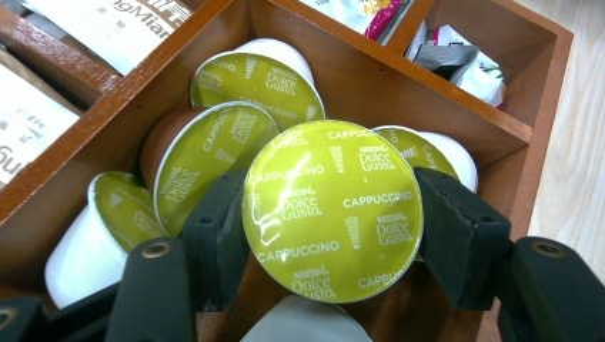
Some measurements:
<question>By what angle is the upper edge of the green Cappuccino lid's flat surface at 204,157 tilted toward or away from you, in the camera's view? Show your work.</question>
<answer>Normal (right, down, forward): x=0.72, y=0.23, z=-0.65
Result: 13 degrees toward</answer>
